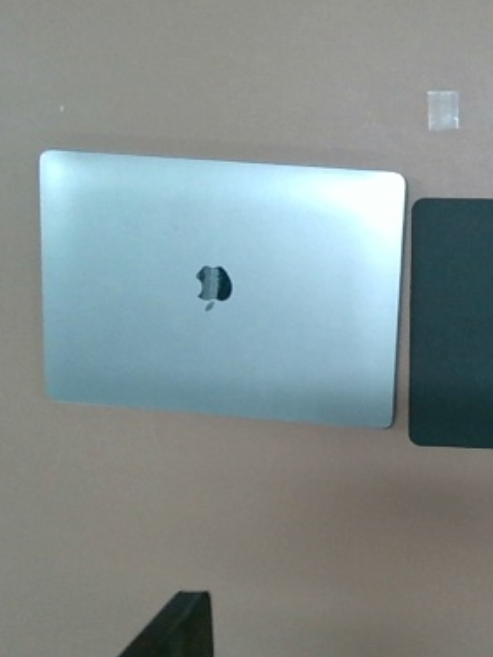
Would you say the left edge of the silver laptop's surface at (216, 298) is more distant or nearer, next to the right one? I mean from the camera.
More distant
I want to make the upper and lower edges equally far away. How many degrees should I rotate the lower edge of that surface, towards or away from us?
Turn it towards us by 5 deg
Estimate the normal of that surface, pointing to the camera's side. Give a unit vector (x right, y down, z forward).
(-0.35, 0.13, -0.93)
